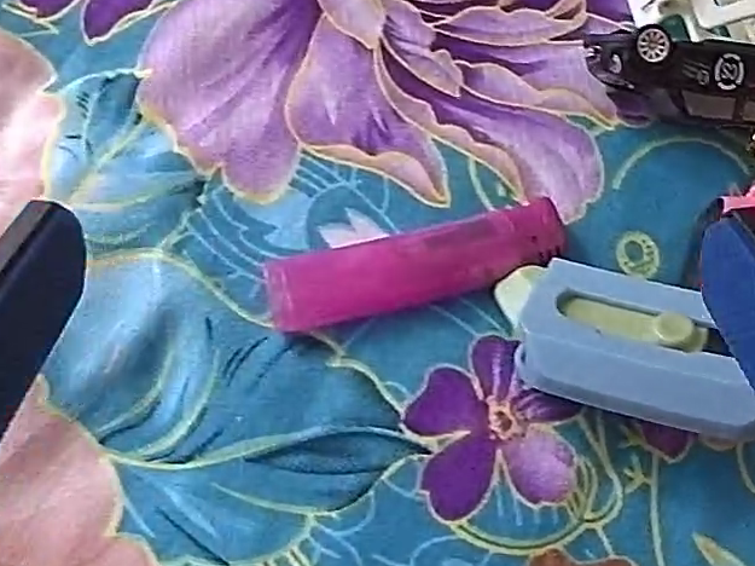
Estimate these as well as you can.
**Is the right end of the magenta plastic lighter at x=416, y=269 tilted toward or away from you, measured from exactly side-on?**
away from me

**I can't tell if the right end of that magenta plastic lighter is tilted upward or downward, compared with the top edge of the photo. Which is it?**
upward

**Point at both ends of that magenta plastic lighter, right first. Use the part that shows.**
x=563, y=226 and x=267, y=305

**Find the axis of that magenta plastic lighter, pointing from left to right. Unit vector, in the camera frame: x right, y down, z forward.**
x=0.96, y=-0.25, z=0.09

